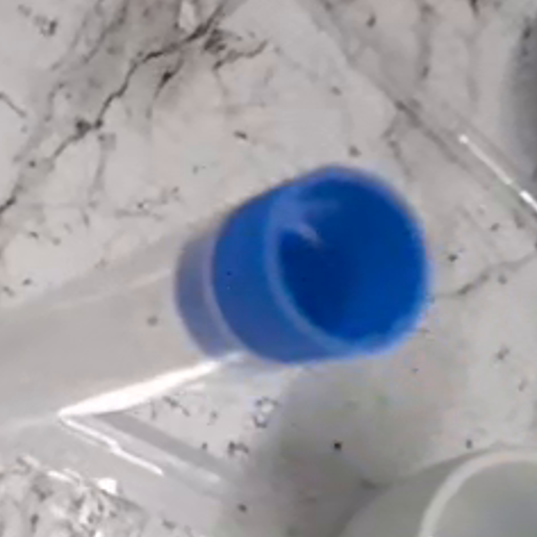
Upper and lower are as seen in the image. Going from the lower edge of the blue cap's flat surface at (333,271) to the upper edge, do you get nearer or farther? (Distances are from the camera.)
Farther
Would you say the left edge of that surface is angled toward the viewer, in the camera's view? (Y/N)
Y
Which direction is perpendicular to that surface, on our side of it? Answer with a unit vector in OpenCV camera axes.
x=0.20, y=-0.23, z=-0.95
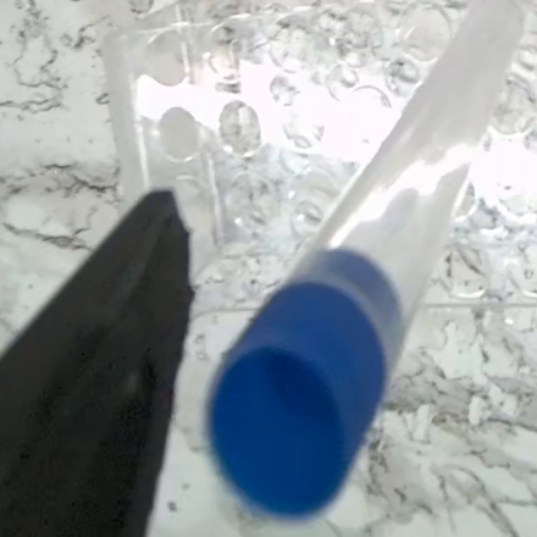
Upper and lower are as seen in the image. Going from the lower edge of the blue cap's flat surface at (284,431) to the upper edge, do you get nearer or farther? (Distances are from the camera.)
Nearer
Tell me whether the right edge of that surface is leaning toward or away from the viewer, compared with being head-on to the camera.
Toward
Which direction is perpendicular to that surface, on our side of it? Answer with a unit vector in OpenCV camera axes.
x=-0.42, y=0.43, z=-0.80
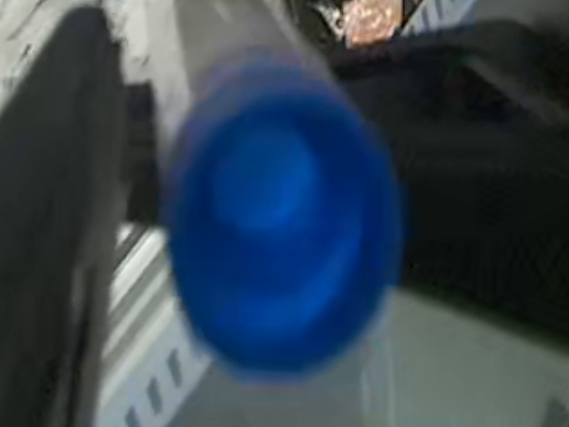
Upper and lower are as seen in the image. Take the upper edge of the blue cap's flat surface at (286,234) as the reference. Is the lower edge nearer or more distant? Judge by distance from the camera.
More distant
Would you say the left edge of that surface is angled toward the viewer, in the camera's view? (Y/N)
Y
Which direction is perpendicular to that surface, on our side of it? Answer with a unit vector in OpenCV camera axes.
x=0.18, y=0.22, z=-0.96
